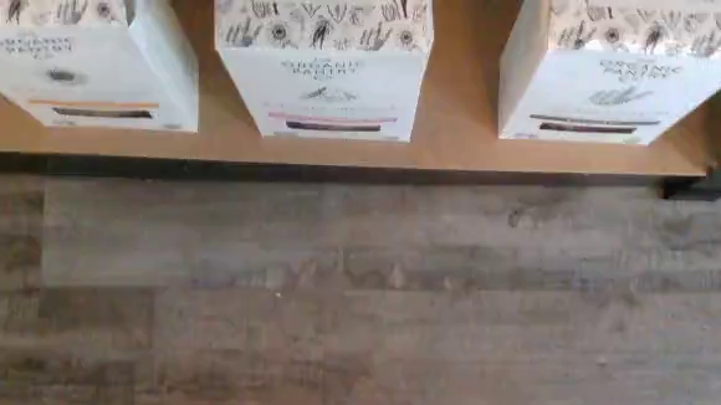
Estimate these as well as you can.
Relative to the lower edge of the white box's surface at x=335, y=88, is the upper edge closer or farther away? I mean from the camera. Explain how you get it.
Normal (right, down, forward): (-0.01, 0.98, -0.20)
Result: closer
